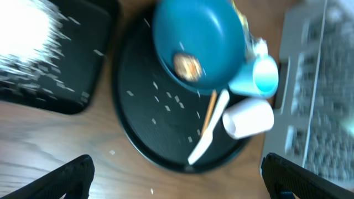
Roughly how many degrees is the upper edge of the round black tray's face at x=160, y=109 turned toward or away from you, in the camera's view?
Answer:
Toward me by 3°
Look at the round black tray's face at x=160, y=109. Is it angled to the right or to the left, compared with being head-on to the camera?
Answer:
To the right
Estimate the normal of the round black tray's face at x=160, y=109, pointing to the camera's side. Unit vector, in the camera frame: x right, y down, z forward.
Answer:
[0.45, 0.00, -0.89]
